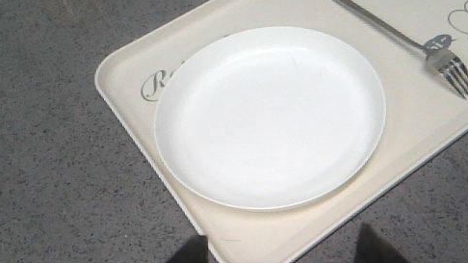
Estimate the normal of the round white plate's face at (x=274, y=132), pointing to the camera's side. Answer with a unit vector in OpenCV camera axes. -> (-0.20, -0.59, -0.78)
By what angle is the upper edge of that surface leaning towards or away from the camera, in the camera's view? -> Away by 37 degrees.
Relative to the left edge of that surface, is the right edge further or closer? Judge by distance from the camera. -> Closer.
